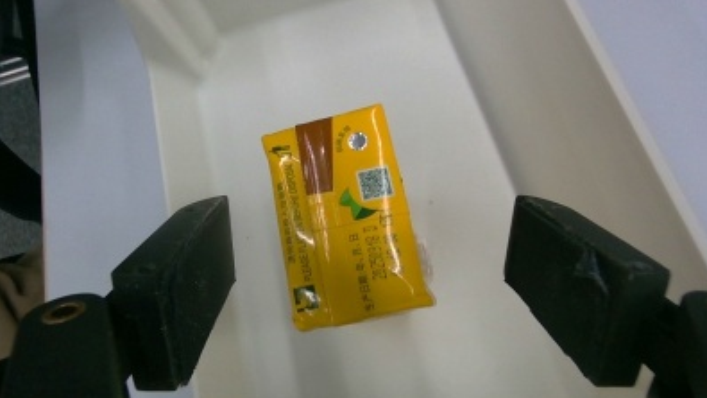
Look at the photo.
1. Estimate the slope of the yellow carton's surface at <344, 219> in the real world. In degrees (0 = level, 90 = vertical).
2°
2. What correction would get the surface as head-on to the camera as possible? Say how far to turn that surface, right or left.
turn it right by 6°
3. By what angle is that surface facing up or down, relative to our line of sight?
up by 11°
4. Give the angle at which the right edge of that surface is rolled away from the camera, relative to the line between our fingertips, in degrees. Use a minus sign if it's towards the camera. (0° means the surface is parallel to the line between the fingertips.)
-6
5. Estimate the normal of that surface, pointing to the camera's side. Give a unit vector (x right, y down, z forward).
(-0.09, -0.24, -0.97)
